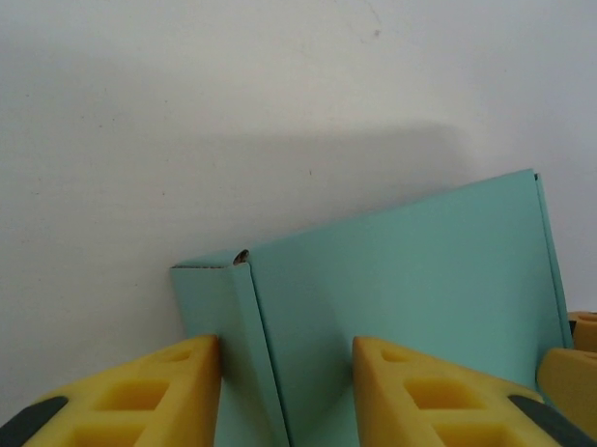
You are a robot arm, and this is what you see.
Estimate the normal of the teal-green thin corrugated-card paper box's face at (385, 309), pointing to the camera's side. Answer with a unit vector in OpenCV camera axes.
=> x=0.53, y=-0.08, z=-0.85
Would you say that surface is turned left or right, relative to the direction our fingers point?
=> Right
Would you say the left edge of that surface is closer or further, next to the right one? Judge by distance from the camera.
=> Closer
